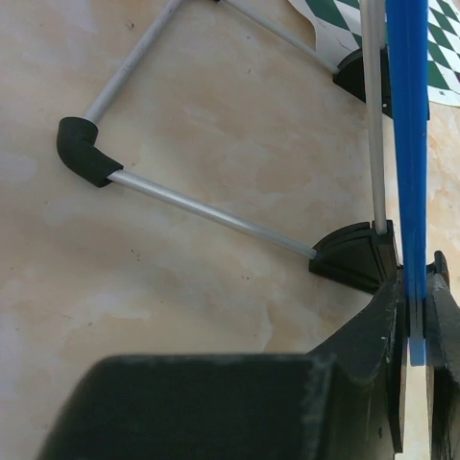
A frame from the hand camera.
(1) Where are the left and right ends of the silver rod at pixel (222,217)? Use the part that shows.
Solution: (109,173) and (316,254)
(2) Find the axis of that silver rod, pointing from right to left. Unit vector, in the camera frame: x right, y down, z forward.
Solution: (-0.91, -0.38, -0.17)
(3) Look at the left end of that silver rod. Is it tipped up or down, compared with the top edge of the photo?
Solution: up
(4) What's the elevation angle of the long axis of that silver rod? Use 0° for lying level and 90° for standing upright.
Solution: 1 degree
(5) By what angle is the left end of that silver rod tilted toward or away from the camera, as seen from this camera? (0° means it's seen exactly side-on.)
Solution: toward the camera by 9 degrees
